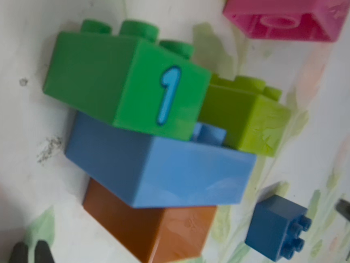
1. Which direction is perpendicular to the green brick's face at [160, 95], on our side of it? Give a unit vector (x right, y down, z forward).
[0.77, 0.31, -0.56]
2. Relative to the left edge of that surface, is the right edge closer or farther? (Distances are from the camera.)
farther
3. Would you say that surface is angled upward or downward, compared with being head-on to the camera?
down
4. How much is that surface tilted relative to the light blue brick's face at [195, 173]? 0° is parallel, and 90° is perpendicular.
2°
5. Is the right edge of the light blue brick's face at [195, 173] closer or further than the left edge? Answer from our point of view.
further
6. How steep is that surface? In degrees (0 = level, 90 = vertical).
1°
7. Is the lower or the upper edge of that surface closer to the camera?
upper
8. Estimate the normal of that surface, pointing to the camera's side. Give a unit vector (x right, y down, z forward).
[0.79, 0.30, -0.53]
